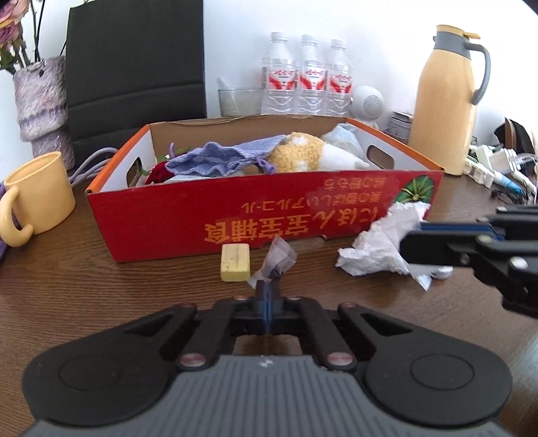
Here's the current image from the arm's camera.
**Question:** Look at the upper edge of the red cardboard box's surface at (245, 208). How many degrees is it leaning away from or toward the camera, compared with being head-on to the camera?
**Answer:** Toward by 35 degrees

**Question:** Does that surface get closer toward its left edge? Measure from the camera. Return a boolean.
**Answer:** True

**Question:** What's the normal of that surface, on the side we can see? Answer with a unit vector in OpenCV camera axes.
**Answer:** [0.22, 0.59, -0.78]

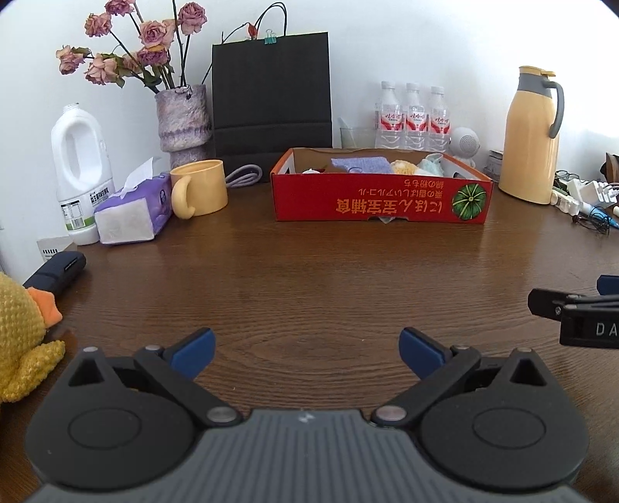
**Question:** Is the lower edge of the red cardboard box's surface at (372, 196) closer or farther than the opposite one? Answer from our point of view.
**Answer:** Farther

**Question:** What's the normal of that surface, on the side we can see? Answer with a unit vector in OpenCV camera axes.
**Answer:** [-0.05, 0.53, -0.84]

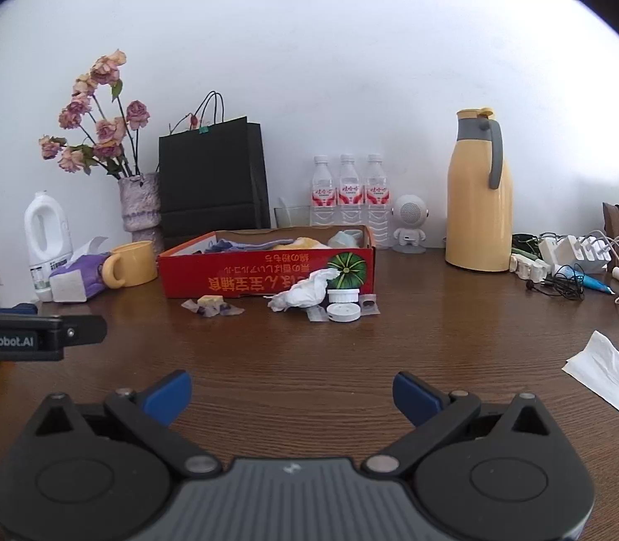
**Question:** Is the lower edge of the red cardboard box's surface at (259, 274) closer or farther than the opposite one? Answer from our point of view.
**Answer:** Farther

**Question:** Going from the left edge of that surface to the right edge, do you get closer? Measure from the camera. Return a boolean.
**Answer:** True

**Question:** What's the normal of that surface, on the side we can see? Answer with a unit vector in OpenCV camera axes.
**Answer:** [-0.12, 0.32, -0.94]

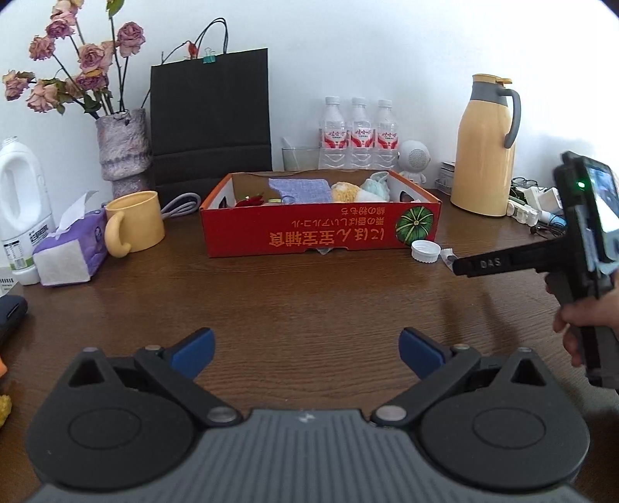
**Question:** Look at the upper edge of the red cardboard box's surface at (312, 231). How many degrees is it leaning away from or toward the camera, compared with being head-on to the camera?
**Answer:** Toward by 26 degrees

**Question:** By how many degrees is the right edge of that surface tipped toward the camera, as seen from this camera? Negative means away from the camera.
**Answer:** -6

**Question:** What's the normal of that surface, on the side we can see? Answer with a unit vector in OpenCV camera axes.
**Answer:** [0.09, 0.49, -0.87]

